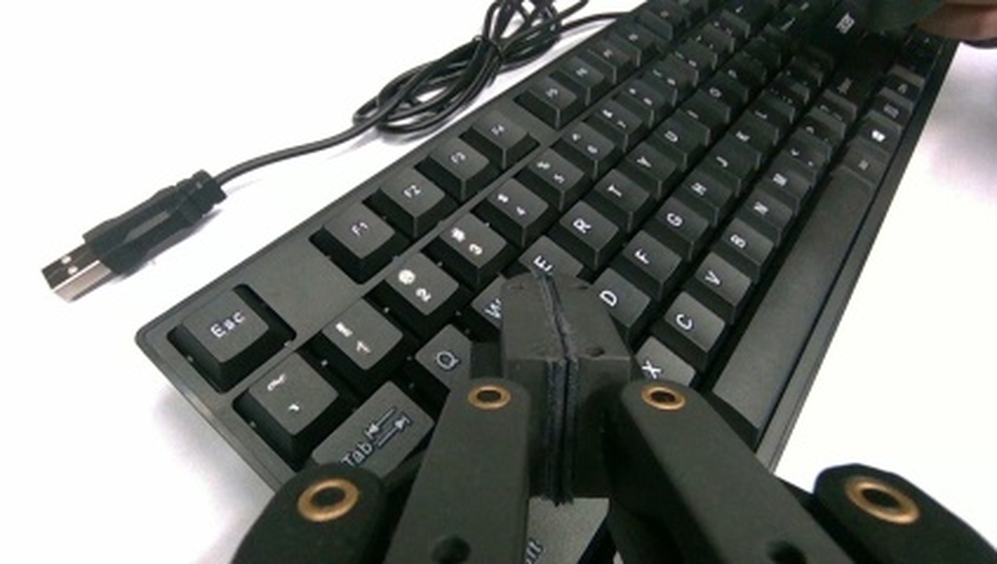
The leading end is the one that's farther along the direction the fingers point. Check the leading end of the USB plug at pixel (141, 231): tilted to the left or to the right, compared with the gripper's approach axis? right
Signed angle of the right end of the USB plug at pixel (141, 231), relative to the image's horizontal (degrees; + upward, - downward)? 34
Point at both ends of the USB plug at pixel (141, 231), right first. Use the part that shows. (216, 181) and (54, 289)
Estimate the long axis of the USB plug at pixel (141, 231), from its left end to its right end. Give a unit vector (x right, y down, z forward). [0.63, -0.65, 0.43]
